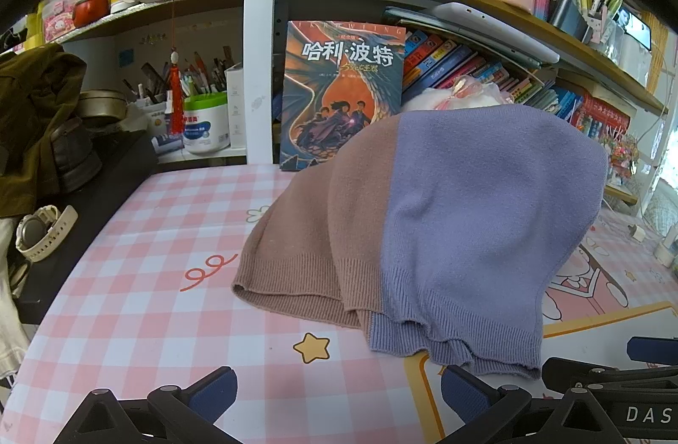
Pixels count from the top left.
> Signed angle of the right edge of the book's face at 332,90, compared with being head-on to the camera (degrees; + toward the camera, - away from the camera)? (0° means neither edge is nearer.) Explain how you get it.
Normal (right, down, forward): x=-0.09, y=0.28, z=-0.96
Result: 6
